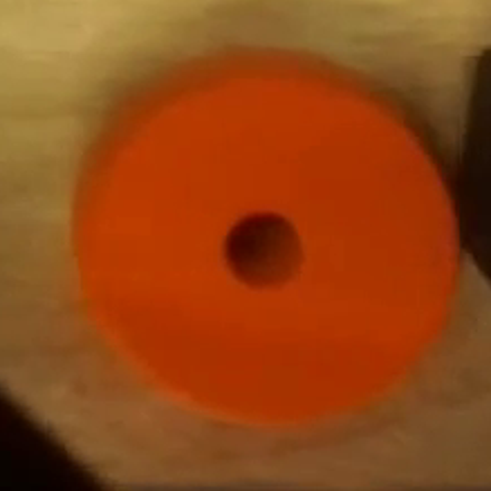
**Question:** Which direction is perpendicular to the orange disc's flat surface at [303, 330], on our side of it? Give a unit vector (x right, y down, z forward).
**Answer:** [0.11, 0.31, -0.94]

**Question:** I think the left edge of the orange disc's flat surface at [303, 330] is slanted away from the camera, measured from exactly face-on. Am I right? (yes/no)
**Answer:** No.

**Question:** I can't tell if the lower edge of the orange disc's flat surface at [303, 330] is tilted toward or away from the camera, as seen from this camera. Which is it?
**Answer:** Away from the camera.

